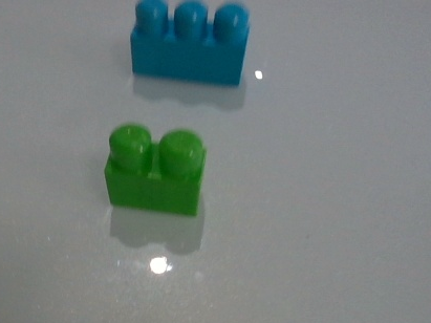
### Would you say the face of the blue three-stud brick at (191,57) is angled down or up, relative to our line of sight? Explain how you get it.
Normal (right, down, forward): (-0.14, 0.68, -0.72)
Result: down

